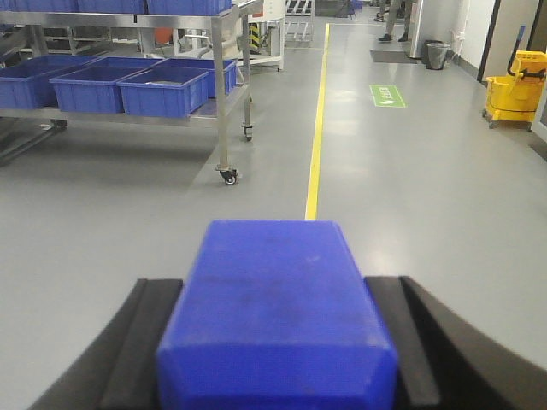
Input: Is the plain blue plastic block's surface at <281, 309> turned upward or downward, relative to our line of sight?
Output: Up.
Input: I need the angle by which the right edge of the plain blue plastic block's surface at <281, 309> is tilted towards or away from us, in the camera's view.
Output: 0 degrees.
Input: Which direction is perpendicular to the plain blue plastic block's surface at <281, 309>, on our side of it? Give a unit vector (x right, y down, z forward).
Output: x=-0.01, y=-0.91, z=-0.42
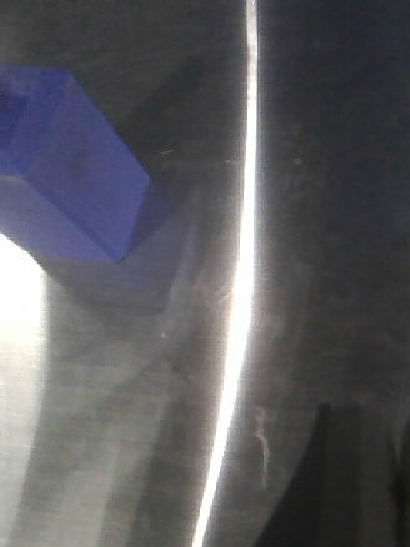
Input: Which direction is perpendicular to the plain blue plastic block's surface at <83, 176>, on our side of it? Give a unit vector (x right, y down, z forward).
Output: x=0.90, y=0.06, z=-0.43
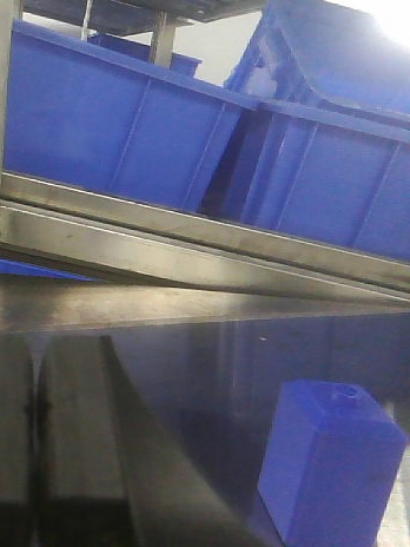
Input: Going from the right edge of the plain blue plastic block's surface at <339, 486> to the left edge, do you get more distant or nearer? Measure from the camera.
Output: Nearer.
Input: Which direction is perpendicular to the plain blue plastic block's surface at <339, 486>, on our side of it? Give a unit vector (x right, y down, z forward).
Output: x=0.22, y=0.34, z=-0.92
